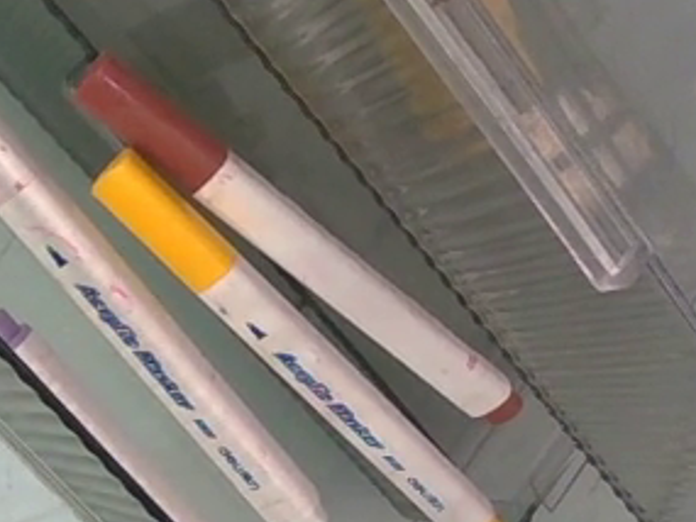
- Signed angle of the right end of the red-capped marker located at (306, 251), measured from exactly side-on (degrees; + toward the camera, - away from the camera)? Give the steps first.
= Ends: right (514, 417); left (82, 72)
Axis, left to right (right, down, forward): (0.73, 0.59, 0.34)
Result: -19
